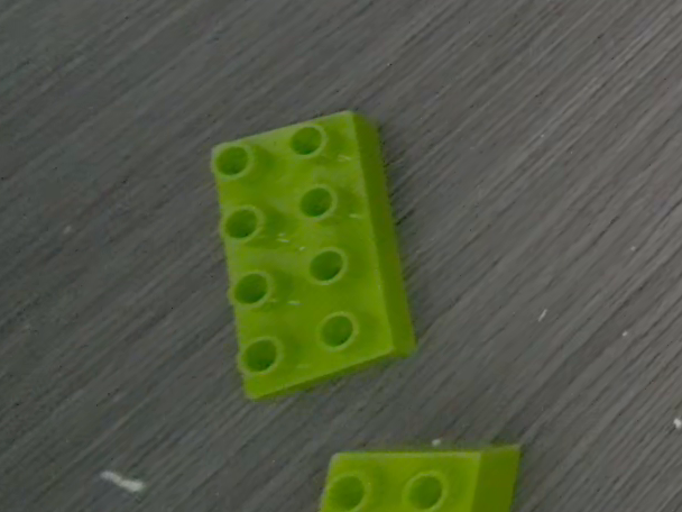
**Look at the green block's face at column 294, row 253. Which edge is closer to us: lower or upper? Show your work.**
Normal (right, down, forward): [-0.52, -0.12, -0.84]
Result: the lower edge

